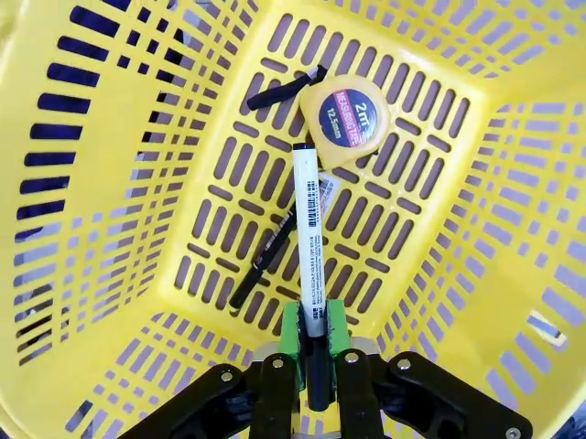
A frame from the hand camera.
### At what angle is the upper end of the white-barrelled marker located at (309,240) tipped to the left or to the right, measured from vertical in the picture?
left by 4°

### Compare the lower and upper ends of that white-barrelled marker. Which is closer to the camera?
upper

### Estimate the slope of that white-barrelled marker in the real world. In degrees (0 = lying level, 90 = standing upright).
2°

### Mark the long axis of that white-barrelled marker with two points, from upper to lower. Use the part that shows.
(303,143) and (315,336)

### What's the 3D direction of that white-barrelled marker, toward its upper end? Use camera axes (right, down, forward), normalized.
x=-0.07, y=-0.98, z=-0.18

